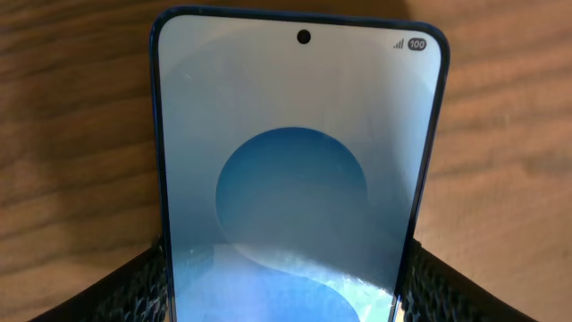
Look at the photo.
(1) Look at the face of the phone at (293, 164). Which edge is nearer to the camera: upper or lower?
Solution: Upper.
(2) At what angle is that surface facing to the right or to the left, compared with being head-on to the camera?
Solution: Right by 3°.
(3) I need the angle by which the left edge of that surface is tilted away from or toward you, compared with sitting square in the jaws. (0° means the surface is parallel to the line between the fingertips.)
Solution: Toward by 2°.
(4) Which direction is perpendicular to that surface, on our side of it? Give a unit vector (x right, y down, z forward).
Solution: x=0.03, y=0.28, z=-0.96
